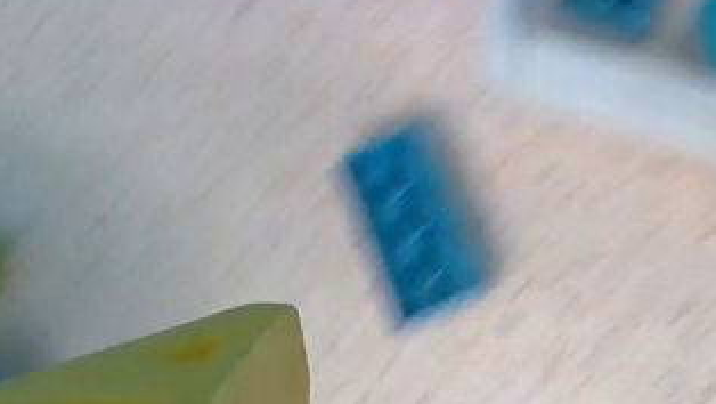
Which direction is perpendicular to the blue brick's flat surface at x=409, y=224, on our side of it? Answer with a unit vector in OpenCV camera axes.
(-0.35, -0.15, -0.92)
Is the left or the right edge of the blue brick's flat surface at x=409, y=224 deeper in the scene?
Left
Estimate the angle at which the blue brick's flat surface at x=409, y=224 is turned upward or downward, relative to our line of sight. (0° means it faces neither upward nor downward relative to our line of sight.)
8° up
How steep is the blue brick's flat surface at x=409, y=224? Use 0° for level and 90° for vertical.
3°
